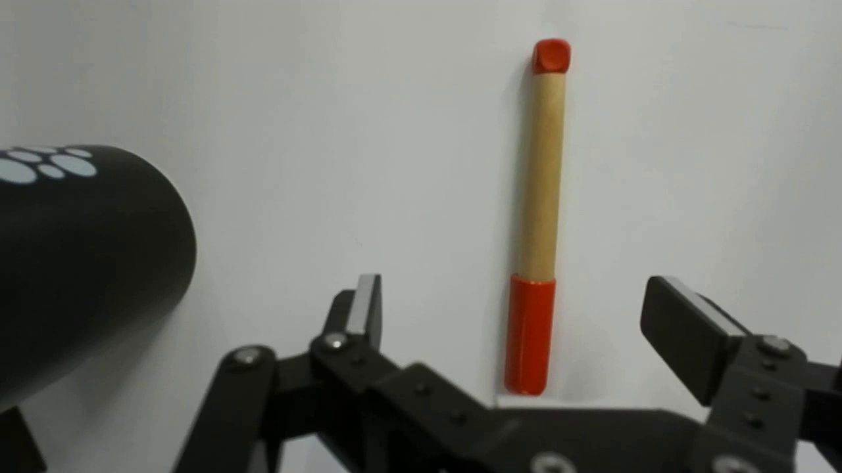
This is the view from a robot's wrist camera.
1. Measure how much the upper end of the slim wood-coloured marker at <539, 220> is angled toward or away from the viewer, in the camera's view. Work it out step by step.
Ends: upper <555, 39>; lower <525, 394>
Axis, lower to upper (right, down, forward): [0.04, -0.98, -0.19]
Result: 9 deg toward the viewer
